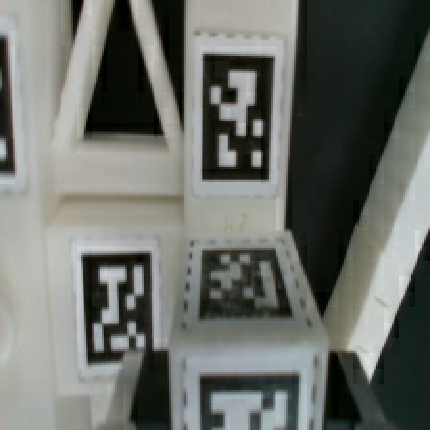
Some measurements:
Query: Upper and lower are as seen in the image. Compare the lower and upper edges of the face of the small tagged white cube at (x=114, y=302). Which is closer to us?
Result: the upper edge
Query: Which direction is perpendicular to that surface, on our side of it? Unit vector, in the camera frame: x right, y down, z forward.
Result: x=0.09, y=0.27, z=-0.96
